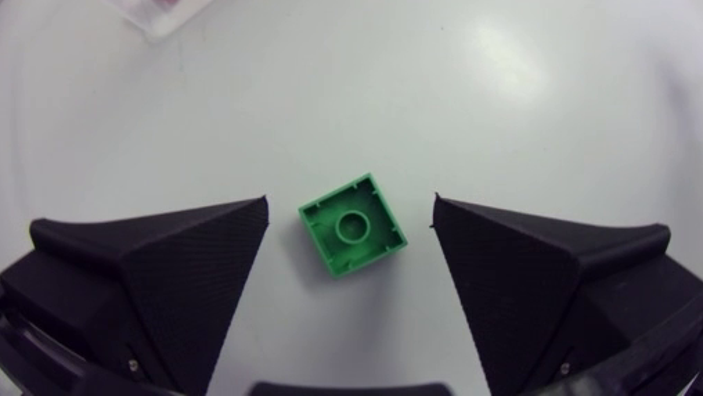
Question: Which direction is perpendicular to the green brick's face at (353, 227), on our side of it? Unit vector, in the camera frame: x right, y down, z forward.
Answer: (0.04, -0.10, -0.99)

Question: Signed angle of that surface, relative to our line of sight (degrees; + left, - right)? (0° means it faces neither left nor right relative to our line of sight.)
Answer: -2

